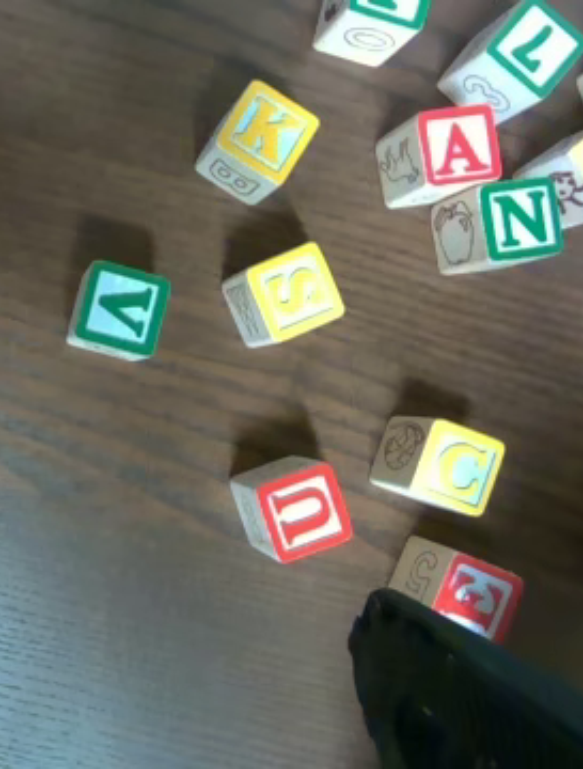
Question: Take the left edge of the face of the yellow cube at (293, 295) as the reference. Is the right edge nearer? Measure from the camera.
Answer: nope

